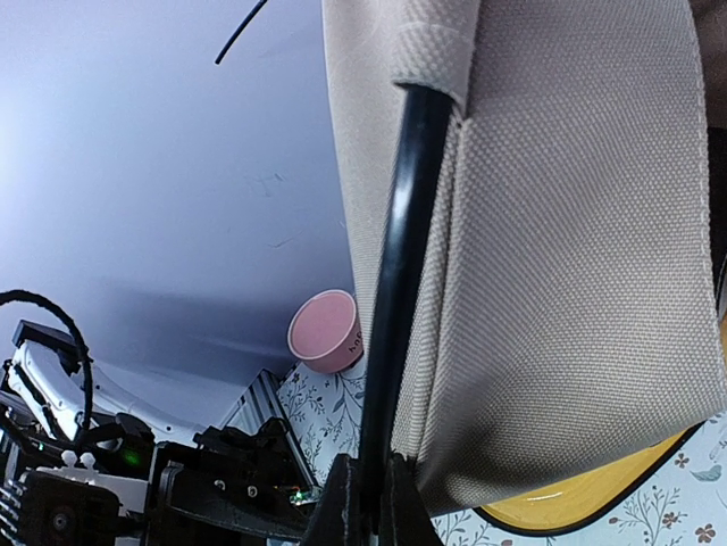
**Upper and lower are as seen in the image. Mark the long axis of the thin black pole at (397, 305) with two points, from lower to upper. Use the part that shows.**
(360, 522) and (427, 87)

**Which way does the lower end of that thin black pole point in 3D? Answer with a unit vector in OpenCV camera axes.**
x=-0.11, y=0.94, z=0.33

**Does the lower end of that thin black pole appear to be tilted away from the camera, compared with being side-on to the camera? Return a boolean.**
true

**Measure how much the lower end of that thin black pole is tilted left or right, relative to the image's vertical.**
9 degrees left

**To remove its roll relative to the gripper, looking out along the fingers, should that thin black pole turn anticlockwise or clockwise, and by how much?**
turn it 8 degrees anticlockwise

